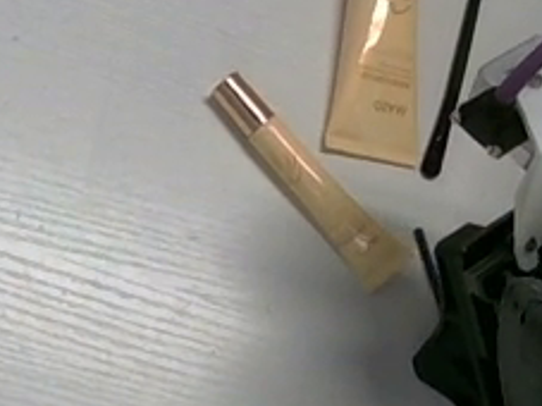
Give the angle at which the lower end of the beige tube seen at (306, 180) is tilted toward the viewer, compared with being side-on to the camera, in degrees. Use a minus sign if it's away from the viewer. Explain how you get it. Ends: lower (392, 278); upper (220, 82)
Axis, upper to lower (right, down, forward): (0.66, 0.75, 0.02)
Result: -2
